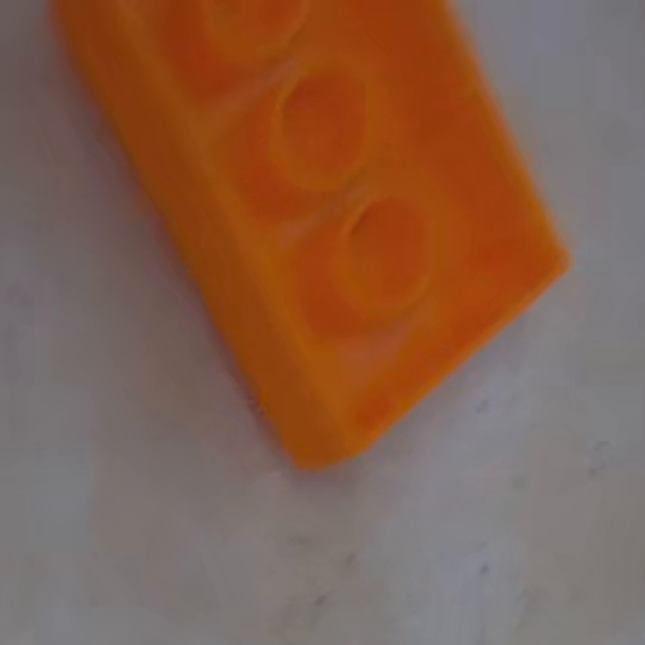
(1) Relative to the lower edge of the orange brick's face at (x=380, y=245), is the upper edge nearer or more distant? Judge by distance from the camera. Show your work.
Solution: Normal (right, down, forward): x=0.54, y=-0.21, z=-0.82
Result: More distant.
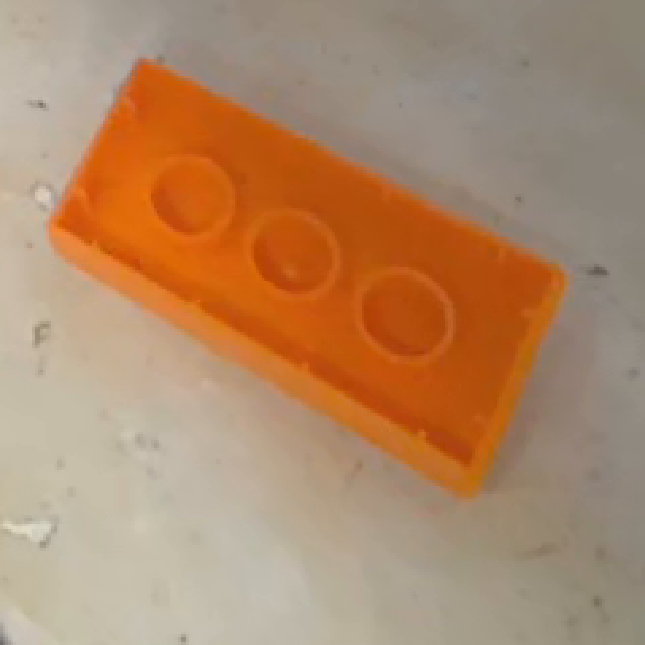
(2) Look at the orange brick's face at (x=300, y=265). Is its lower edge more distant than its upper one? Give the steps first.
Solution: Normal (right, down, forward): x=-0.07, y=-0.28, z=-0.96
Result: No.
